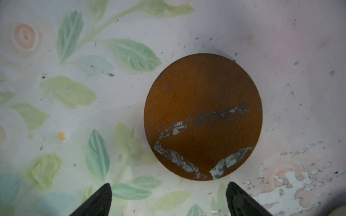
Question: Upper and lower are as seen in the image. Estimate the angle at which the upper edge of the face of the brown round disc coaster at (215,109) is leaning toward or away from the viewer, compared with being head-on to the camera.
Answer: 1 degree away

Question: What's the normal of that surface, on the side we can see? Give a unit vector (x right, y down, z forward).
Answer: (0.06, -0.02, -1.00)

